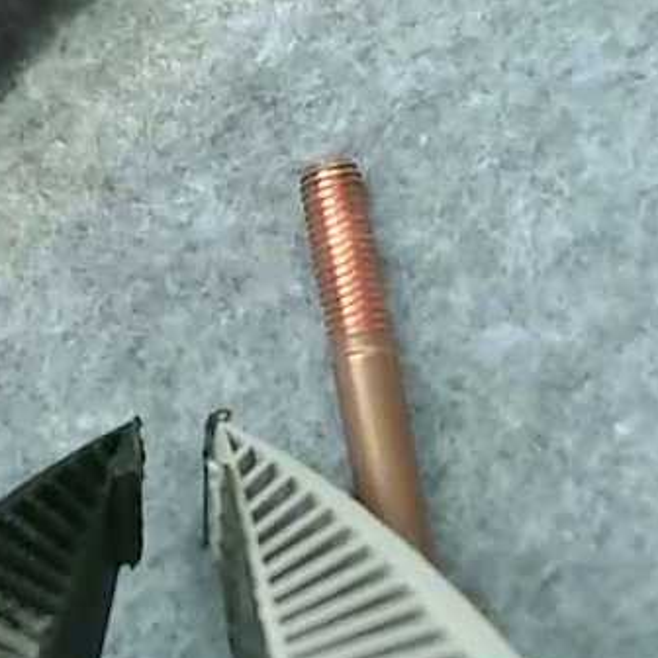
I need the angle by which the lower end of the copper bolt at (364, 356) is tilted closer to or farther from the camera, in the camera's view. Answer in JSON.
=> {"direction": "closer", "degrees": 3}
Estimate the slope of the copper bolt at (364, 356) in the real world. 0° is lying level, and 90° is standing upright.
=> 1°
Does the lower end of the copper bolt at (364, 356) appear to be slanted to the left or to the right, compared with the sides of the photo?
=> Right
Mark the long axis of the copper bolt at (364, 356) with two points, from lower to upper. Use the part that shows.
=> (404, 561) and (326, 160)
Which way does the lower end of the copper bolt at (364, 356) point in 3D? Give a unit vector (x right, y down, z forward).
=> x=0.18, y=0.98, z=-0.09
